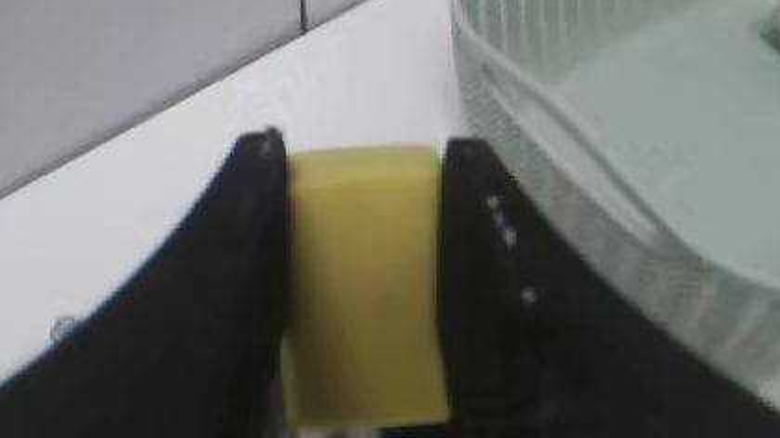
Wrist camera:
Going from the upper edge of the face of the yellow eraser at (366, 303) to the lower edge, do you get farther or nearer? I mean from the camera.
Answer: Farther.
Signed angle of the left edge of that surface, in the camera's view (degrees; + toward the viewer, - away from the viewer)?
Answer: 7
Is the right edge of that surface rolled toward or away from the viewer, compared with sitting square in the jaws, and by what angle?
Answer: Away by 6°.
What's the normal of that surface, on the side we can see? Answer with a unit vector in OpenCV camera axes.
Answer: [0.15, 0.27, -0.95]
